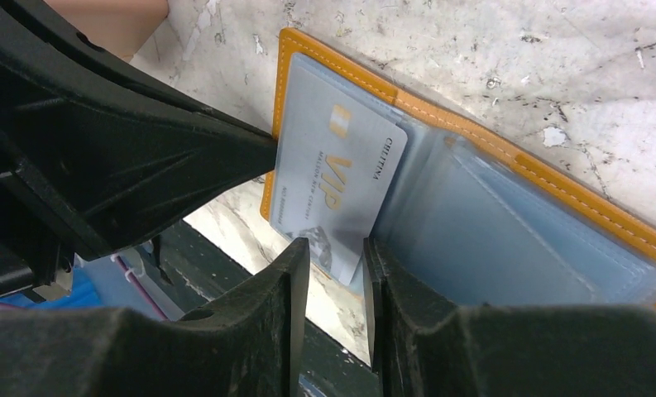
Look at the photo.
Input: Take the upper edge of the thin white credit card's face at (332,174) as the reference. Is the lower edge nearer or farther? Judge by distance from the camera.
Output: Farther
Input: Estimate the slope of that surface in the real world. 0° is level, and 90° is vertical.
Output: 1°
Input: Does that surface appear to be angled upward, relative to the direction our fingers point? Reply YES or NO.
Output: YES
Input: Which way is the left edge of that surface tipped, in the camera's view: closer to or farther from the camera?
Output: Farther
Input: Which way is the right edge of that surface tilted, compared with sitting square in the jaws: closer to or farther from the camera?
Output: Closer
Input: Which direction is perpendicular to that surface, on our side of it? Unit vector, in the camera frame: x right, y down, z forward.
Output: x=-0.65, y=0.35, z=-0.68
